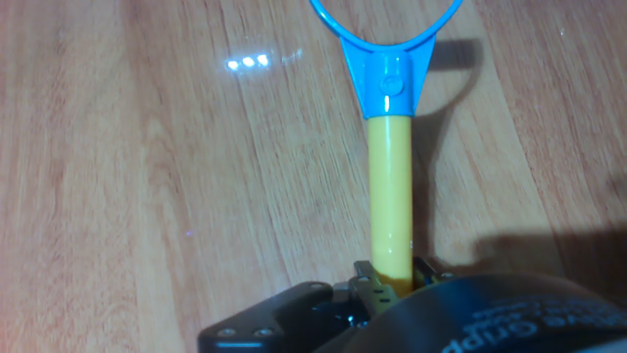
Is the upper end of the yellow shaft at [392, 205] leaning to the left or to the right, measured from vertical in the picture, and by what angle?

1° to the left

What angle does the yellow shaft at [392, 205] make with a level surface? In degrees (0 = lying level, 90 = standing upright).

14°

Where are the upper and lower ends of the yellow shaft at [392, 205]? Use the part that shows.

[390, 116] and [394, 296]

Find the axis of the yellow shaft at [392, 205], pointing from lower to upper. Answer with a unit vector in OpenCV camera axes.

[-0.01, -1.00, 0.04]

